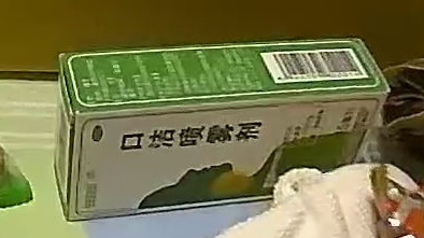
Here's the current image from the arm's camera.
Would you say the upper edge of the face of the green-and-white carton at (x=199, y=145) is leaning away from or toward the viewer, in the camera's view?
Toward the viewer.
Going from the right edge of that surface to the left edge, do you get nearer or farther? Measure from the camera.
Nearer.
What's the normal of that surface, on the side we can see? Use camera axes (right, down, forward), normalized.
[0.28, 0.69, -0.67]
